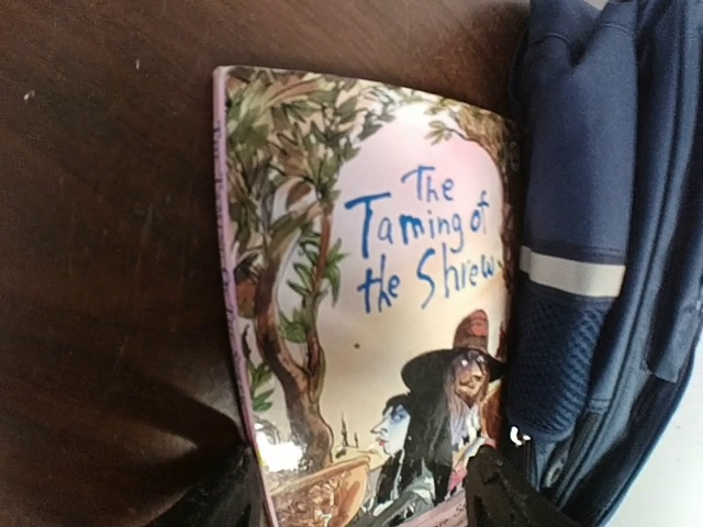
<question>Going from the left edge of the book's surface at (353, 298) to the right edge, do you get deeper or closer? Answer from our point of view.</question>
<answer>Deeper</answer>
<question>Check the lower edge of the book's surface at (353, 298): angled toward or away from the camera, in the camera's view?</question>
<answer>Away</answer>
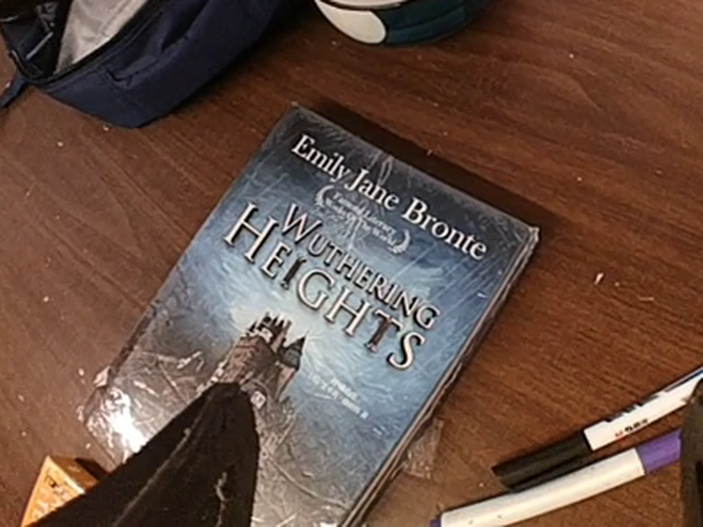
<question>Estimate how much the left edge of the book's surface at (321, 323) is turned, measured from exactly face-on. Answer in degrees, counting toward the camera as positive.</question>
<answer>-24</answer>
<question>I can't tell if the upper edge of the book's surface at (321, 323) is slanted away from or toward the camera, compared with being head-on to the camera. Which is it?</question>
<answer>Away</answer>
